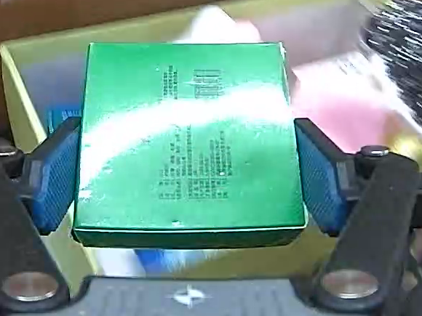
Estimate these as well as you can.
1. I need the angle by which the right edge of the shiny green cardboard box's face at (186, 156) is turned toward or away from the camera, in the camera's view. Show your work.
Normal (right, down, forward): (0.12, -0.48, -0.87)
Result: 5 degrees away
